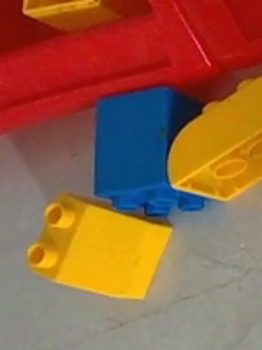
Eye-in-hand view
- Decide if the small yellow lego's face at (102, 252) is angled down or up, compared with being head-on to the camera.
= down
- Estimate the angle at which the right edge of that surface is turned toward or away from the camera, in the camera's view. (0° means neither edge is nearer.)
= 5° away from the camera
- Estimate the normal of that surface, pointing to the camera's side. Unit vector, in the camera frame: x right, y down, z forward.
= (0.10, 0.13, -0.99)
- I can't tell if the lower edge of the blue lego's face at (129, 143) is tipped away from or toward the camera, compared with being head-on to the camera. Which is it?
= toward the camera
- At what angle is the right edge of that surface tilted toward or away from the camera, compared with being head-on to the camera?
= 43° toward the camera
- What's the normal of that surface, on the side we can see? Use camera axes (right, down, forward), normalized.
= (-0.67, -0.19, -0.72)
